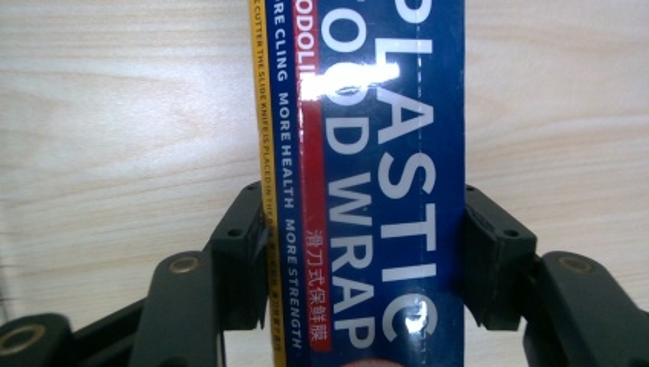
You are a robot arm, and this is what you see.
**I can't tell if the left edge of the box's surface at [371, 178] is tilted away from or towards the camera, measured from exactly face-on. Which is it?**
towards

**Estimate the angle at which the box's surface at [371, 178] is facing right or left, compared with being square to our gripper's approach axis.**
7° right

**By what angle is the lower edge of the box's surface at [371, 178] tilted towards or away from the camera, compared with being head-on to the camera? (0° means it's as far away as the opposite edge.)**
2° away

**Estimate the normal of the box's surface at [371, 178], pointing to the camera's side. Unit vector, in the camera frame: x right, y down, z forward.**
[0.12, 0.05, -0.99]

